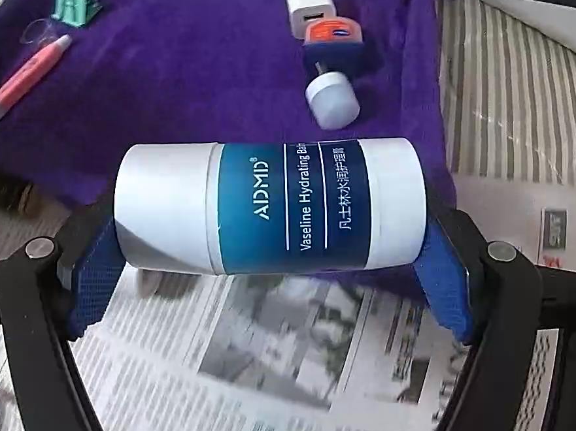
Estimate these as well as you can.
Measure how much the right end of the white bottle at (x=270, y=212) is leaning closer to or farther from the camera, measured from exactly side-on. Closer to the camera by 3°.
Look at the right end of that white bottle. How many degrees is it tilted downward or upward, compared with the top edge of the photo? 0°.
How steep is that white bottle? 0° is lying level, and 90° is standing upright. 6°.
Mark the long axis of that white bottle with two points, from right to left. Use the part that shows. (x=426, y=203) and (x=114, y=205)
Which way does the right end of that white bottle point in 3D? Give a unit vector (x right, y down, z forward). x=1.00, y=-0.02, z=0.00
